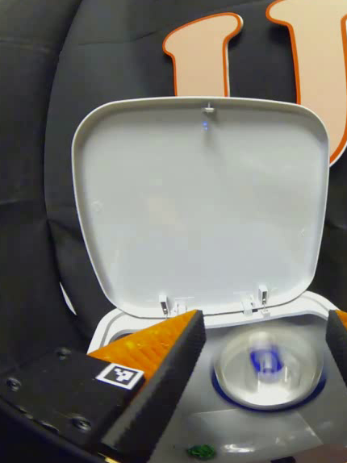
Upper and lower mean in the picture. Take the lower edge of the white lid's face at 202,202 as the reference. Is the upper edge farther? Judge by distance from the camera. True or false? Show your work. Normal (right, down, forward): x=0.03, y=0.35, z=-0.93
Result: false
